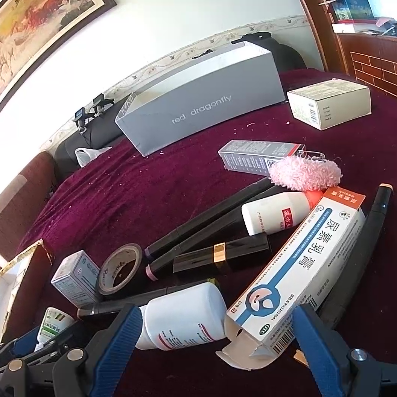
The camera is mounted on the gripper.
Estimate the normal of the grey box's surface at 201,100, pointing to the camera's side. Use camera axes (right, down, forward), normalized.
(0.07, 0.71, -0.70)

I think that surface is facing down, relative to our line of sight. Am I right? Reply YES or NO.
YES

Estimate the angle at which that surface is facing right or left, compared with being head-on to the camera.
4° right

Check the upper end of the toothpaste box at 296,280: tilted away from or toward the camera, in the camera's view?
Away

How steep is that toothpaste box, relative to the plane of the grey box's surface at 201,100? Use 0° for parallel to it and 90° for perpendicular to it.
40°

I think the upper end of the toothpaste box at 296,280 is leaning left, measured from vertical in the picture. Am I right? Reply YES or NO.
NO

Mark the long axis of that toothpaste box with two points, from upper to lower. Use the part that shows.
356,190 and 226,362

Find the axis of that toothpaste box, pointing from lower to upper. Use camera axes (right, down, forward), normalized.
(0.69, -0.65, 0.31)

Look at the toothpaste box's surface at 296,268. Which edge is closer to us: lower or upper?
Lower

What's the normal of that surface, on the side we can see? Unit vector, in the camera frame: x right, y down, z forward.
(-0.42, -0.73, -0.53)

